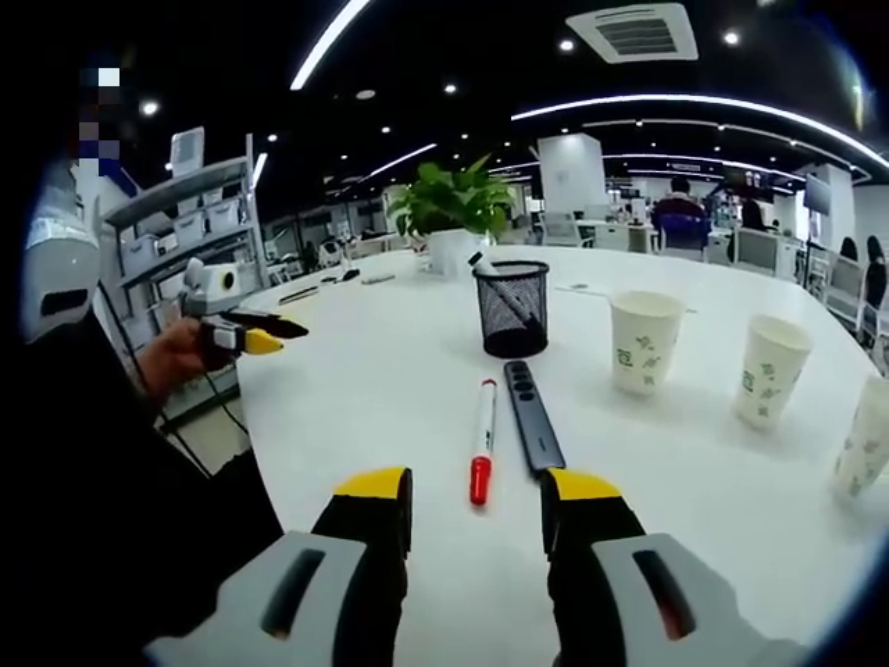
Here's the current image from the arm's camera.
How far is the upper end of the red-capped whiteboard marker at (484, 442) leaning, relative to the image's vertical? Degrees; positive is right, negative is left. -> 6
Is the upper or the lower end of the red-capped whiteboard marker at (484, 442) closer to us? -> the lower end
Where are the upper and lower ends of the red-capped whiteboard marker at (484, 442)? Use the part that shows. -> (490, 379) and (478, 505)
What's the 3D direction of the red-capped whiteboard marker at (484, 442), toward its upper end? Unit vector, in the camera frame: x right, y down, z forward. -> x=0.18, y=-0.41, z=0.89
